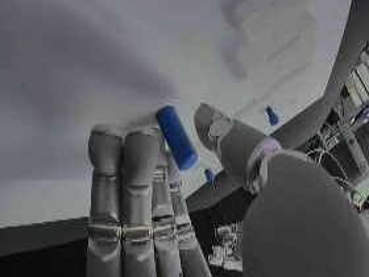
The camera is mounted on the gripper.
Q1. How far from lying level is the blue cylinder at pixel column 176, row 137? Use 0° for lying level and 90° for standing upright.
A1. 83 degrees.

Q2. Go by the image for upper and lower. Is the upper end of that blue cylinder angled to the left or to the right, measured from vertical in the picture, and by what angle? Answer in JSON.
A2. {"direction": "left", "degrees": 24}

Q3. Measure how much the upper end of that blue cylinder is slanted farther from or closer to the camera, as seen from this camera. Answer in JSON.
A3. {"direction": "farther", "degrees": 23}

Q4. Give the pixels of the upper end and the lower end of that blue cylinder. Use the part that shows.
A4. column 163, row 108 and column 189, row 167

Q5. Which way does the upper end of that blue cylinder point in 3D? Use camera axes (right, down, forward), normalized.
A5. [-0.46, -0.81, 0.36]

